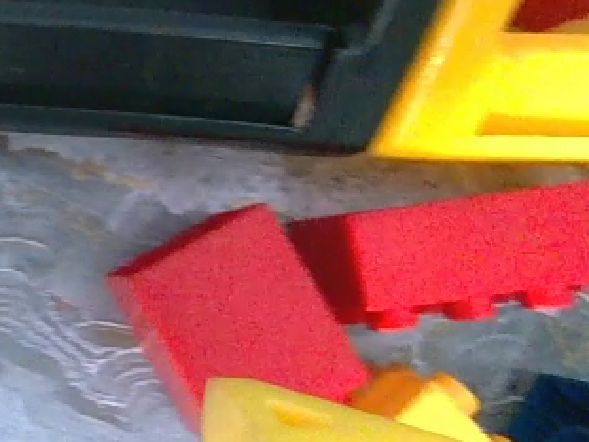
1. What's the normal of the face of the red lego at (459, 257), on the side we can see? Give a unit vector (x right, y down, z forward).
[0.38, -0.04, -0.92]
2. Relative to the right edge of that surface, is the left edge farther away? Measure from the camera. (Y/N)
N
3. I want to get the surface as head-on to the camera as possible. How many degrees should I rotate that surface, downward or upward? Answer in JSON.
{"turn": "none", "degrees": 0}
